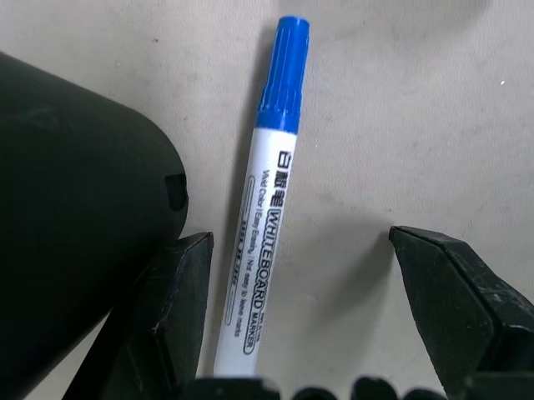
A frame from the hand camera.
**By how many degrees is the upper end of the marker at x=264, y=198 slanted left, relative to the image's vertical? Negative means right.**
-10

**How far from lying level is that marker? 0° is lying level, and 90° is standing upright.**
1°

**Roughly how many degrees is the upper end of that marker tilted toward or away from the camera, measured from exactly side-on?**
12° toward

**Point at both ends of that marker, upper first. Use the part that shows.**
x=296, y=16 and x=232, y=378

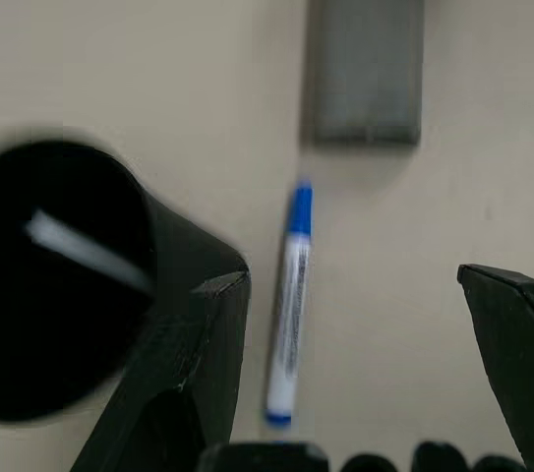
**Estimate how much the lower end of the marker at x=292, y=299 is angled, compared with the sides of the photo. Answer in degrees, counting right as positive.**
-6

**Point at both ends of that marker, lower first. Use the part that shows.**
x=279, y=427 and x=304, y=181

